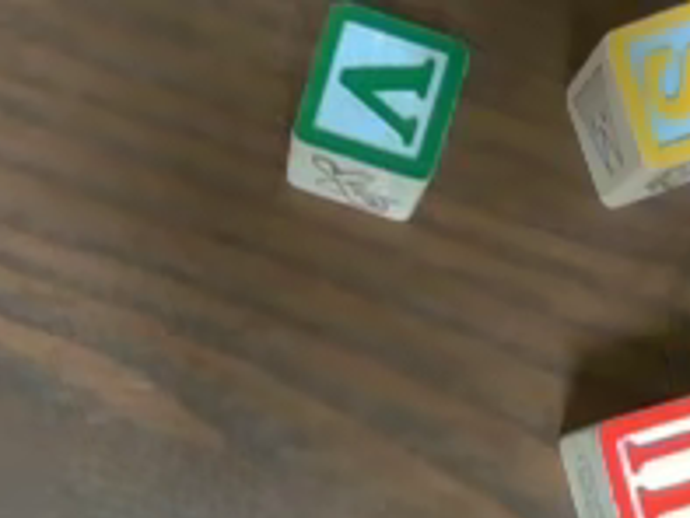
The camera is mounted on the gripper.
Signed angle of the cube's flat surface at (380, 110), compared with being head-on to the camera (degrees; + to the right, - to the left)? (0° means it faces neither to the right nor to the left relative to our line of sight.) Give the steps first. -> Normal (right, down, forward): x=0.08, y=-0.24, z=-0.97
Result: 7
